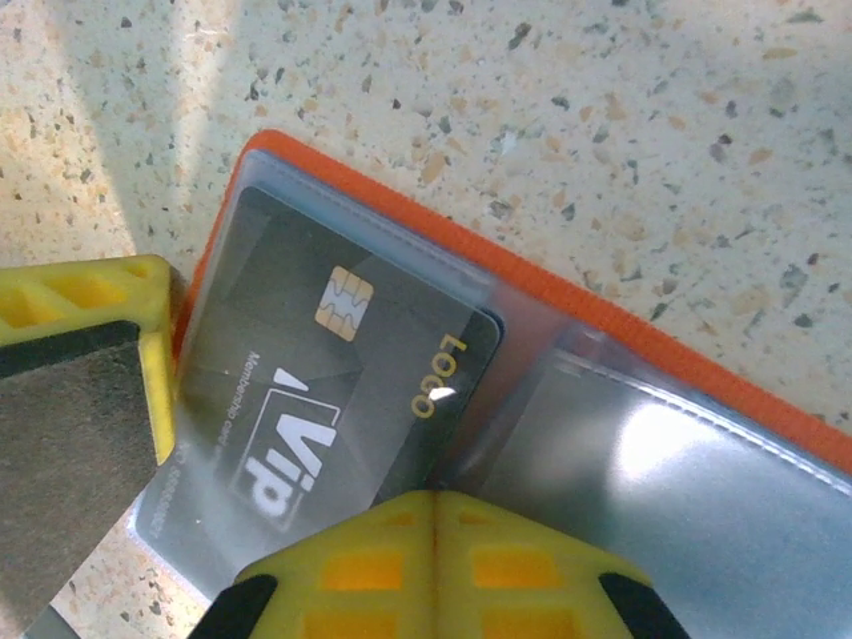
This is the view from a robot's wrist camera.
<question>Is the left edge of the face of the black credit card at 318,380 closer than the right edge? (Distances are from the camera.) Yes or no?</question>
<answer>No.</answer>
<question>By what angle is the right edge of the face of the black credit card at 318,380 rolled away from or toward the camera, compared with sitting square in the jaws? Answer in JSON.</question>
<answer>{"direction": "toward", "degrees": 19}</answer>
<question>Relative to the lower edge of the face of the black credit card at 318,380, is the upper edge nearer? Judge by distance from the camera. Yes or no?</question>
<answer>Yes.</answer>
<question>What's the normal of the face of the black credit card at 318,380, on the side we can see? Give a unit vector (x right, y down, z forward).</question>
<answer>x=-0.34, y=0.12, z=-0.93</answer>
